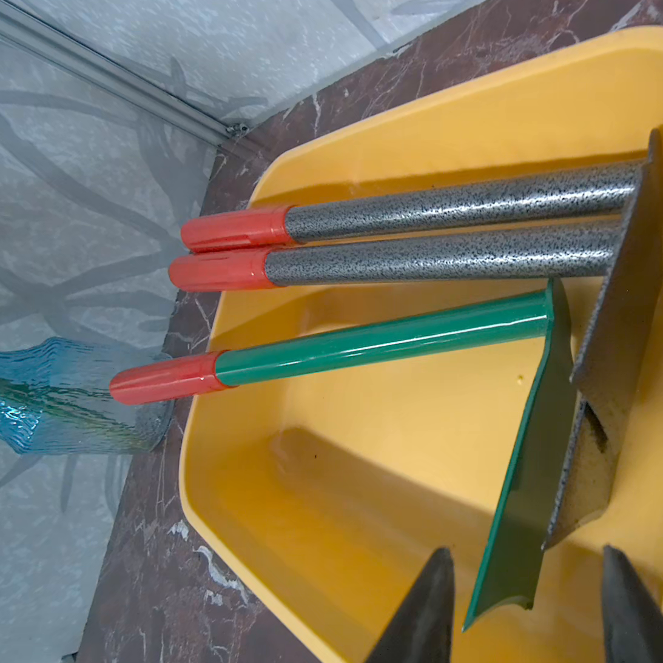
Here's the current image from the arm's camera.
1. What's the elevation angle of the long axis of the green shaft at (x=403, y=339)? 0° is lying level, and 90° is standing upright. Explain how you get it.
Ends: left (x=215, y=373); right (x=554, y=312)
Axis, right to left (right, down, forward): [-0.73, 0.15, 0.67]
Up: [-0.84, -0.21, -0.50]
Result: 14 degrees.
